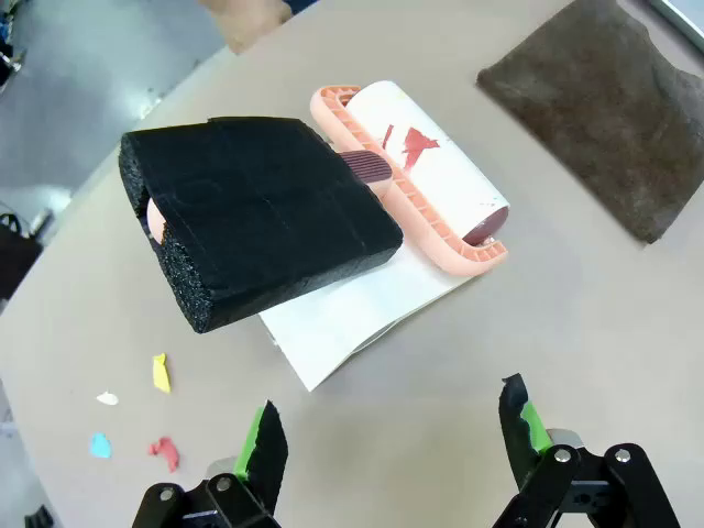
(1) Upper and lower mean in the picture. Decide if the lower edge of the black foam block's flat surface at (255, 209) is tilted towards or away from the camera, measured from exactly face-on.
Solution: Towards.
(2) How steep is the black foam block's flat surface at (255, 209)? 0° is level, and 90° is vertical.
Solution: 49 degrees.
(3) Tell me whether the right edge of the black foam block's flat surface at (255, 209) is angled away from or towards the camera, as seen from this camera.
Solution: Away.
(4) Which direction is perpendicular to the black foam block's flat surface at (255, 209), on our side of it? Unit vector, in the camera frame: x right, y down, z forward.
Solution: [0.52, -0.52, -0.68]
